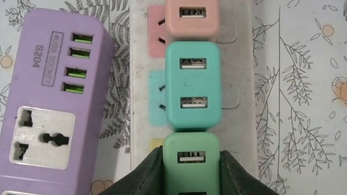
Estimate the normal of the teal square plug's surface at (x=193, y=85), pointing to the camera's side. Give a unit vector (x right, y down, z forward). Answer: (-0.01, -0.17, -0.98)
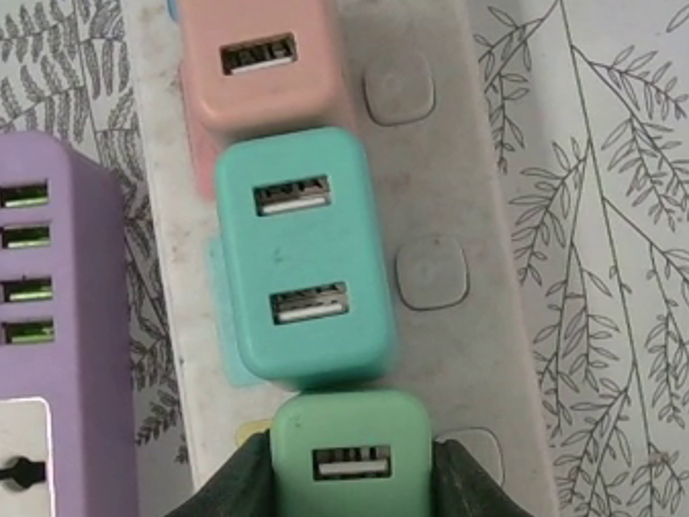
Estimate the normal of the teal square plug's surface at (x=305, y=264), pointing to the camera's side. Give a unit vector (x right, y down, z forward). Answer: (-0.10, -0.16, -0.98)
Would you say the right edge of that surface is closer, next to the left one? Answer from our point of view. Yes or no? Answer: yes
